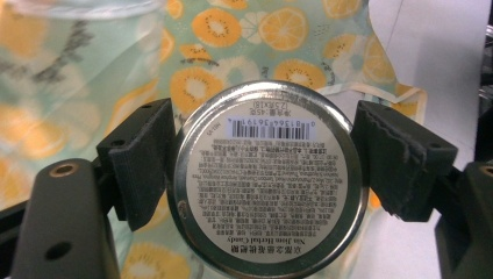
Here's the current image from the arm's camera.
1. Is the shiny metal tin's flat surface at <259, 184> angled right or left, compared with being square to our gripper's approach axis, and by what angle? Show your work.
Normal (right, down, forward): x=0.06, y=-0.08, z=-1.00
Fingers: x=0.00, y=-0.30, z=0.95
Result: 4 degrees right.
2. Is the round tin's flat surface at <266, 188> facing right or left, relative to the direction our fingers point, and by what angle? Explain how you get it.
Normal (right, down, forward): x=0.06, y=-0.08, z=-0.99
Fingers: x=0.00, y=-0.30, z=0.95
Result: 4 degrees right.
